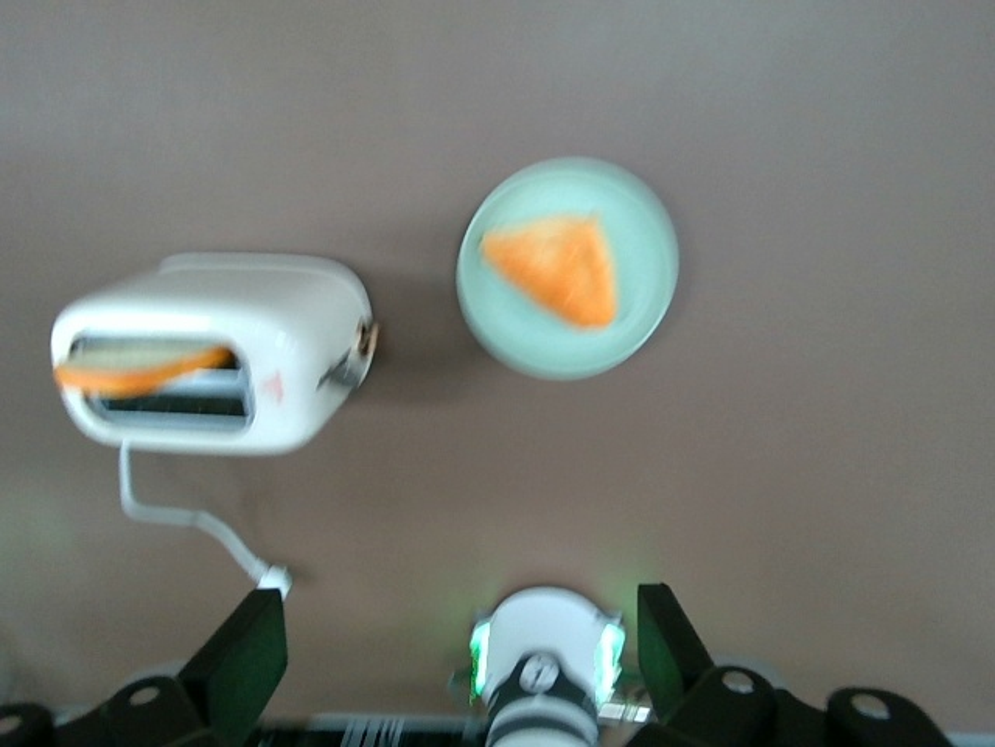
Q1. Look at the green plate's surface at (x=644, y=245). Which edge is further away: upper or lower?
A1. the lower edge

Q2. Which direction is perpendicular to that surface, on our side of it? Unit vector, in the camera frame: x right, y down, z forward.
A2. x=-0.13, y=0.35, z=-0.93

